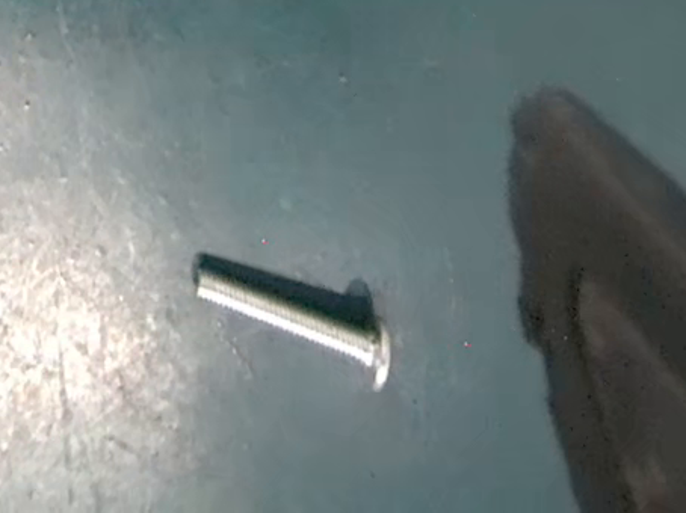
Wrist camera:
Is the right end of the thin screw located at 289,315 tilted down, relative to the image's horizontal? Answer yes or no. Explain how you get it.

Ends: right 392,356; left 194,278
Result: yes

